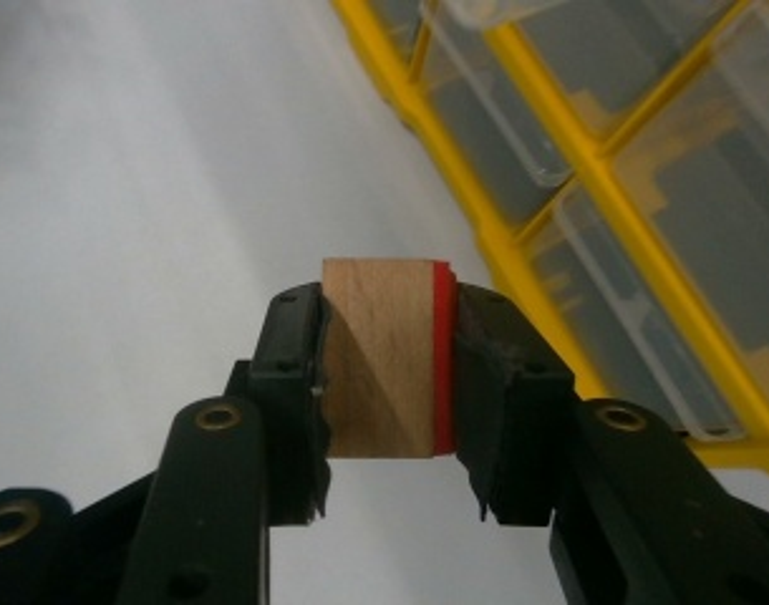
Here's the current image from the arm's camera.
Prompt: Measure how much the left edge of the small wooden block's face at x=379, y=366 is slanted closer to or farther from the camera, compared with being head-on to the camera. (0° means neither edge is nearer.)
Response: farther from the camera by 2 deg

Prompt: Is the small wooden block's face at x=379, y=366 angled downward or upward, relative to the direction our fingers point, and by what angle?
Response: upward by 18 deg

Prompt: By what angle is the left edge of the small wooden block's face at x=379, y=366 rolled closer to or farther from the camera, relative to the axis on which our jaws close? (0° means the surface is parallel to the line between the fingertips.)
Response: farther from the camera by 7 deg

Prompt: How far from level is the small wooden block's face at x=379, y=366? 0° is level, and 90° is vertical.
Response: 20 deg

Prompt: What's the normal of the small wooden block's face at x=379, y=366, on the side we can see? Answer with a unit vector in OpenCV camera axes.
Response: [-0.02, 0.01, -1.00]

